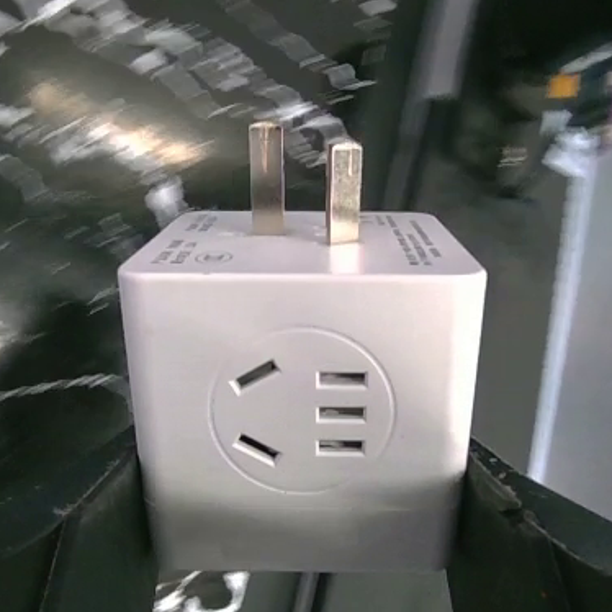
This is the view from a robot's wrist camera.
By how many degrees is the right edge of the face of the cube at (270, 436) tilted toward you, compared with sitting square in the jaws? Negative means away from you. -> 0
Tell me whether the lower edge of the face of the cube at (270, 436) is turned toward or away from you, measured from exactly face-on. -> away from me
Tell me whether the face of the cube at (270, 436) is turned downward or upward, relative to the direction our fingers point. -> upward
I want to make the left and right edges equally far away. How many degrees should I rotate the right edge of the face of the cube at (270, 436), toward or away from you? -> turn it away from me by 4 degrees
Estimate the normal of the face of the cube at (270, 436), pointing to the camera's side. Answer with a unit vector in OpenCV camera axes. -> (-0.02, 0.29, -0.96)
